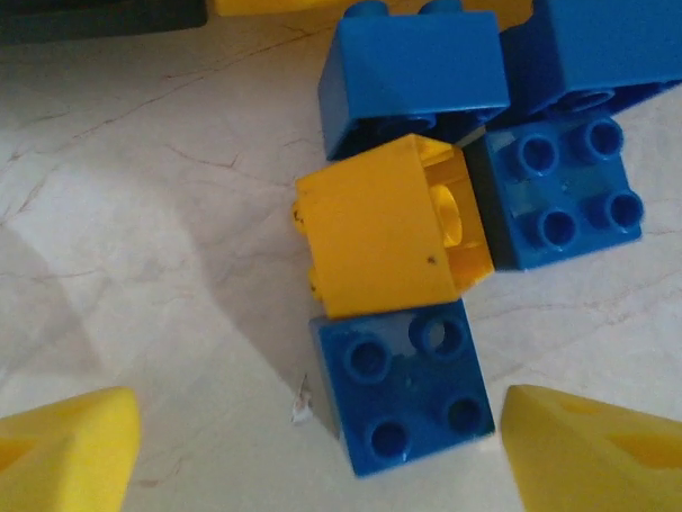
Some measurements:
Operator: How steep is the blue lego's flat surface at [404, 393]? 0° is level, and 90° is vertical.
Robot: 3 degrees
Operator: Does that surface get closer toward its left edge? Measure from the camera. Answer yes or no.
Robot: Yes
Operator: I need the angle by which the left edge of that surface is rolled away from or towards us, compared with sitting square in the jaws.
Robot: Towards us by 5 degrees
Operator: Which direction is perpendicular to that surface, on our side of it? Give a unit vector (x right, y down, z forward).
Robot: x=0.14, y=-0.08, z=-0.99
